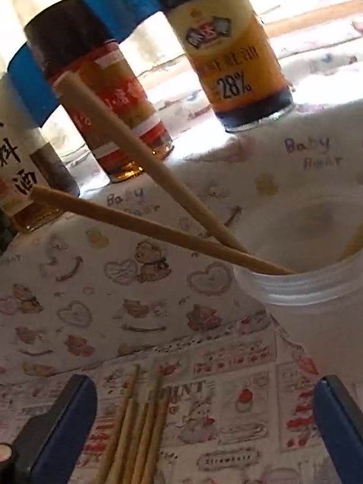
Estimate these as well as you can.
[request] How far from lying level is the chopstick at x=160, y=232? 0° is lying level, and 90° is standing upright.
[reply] 51°
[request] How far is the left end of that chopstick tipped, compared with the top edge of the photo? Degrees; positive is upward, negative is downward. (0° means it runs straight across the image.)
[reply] 18
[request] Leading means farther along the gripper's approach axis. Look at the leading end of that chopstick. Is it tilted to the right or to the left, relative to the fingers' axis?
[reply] Right
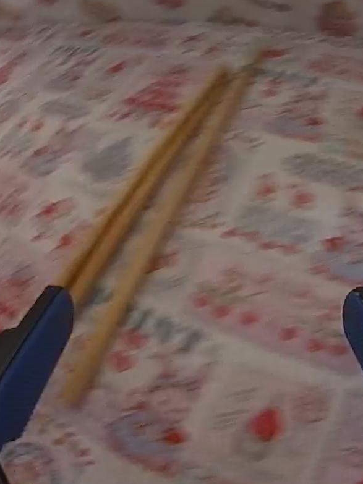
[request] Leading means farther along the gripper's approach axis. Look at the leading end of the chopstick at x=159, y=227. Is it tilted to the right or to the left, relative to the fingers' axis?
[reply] Right
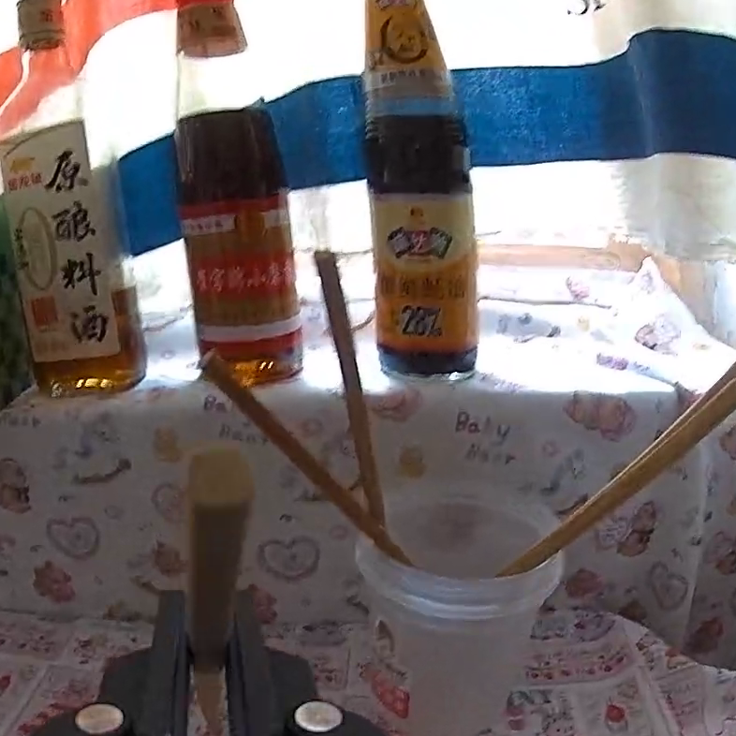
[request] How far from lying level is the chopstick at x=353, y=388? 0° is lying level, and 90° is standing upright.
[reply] 70°
